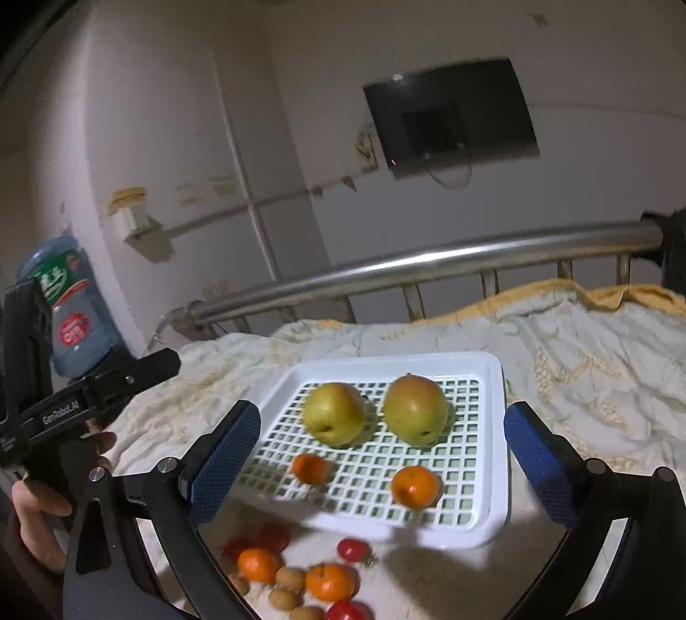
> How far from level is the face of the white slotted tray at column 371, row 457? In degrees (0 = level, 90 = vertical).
4°.
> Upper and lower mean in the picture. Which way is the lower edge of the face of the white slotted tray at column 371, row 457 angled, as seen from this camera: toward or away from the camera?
Toward.
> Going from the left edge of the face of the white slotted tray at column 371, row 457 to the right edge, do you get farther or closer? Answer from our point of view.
Closer.
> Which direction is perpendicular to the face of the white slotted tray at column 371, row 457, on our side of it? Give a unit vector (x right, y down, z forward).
x=-0.29, y=-0.89, z=-0.36
